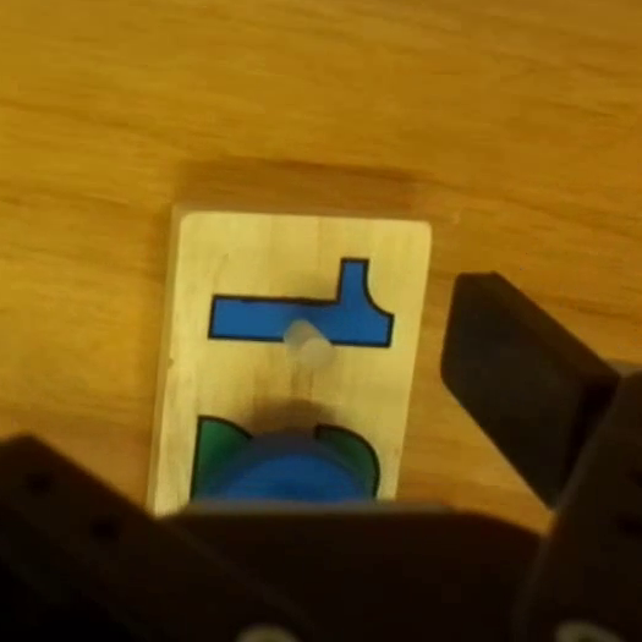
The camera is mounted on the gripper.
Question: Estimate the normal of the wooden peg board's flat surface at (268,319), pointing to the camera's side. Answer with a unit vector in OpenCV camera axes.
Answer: (0.33, 0.33, -0.88)

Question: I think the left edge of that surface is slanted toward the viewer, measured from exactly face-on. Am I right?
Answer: yes

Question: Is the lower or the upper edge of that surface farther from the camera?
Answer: lower

